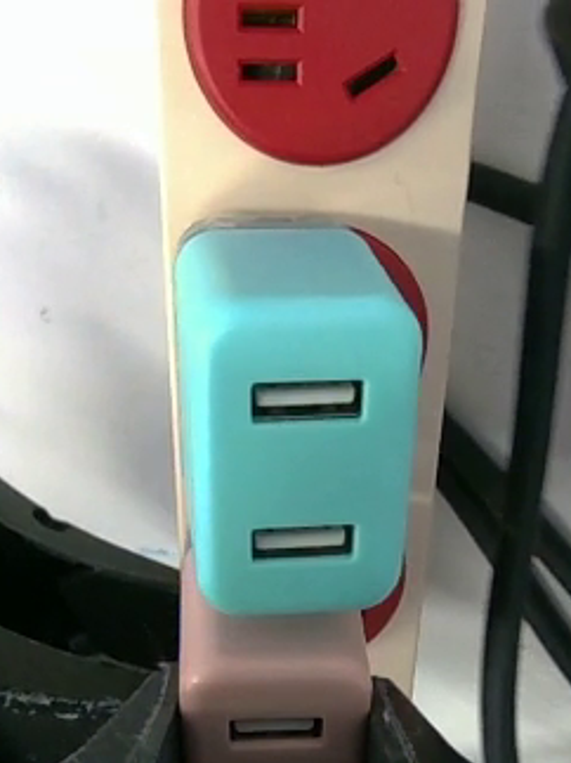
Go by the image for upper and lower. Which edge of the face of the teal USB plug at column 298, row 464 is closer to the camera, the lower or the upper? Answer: upper
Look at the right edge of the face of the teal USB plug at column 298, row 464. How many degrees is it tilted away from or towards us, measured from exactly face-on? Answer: 6 deg away
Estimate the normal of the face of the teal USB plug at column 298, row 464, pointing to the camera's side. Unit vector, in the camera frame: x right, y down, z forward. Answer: x=0.08, y=0.35, z=-0.93
